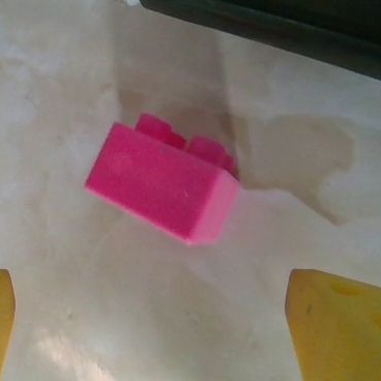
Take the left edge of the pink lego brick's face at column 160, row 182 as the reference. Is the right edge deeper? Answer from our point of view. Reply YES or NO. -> NO
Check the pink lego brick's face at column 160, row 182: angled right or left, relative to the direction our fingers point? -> Left.
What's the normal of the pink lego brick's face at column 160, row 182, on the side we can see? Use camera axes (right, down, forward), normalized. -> x=-0.25, y=-0.11, z=-0.96
